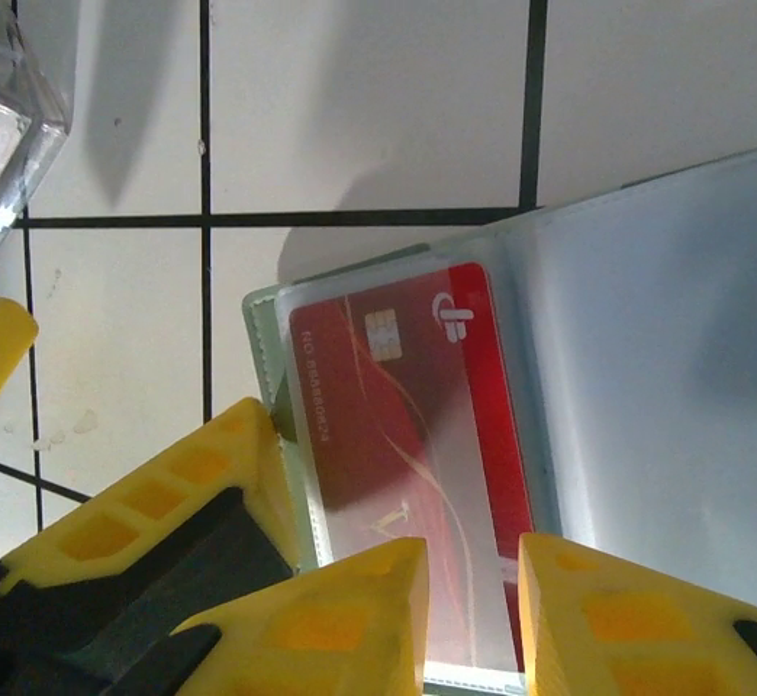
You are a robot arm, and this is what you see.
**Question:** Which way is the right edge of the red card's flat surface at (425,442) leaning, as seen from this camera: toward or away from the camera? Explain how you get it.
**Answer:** Normal (right, down, forward): (-0.57, 0.10, -0.82)
Result: toward

